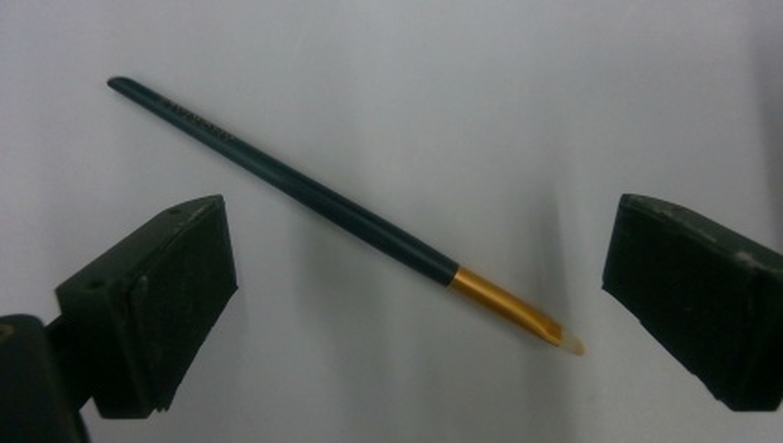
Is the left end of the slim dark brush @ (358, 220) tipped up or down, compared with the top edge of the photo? up
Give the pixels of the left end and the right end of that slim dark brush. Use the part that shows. (110, 77) and (584, 350)
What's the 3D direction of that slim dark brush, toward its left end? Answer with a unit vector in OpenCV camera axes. x=-0.87, y=-0.50, z=0.00
